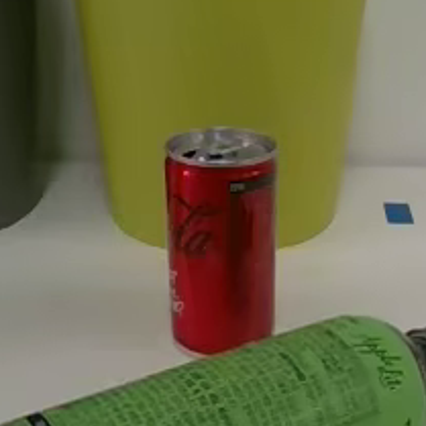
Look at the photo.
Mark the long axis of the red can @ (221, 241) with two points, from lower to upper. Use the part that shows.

(224, 353) and (219, 128)

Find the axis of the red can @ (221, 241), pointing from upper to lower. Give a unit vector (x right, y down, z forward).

x=0.02, y=0.91, z=0.40

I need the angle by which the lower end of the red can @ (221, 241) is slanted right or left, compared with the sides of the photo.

1 deg right

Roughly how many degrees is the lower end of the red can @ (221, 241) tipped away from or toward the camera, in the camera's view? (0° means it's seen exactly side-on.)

26 deg away

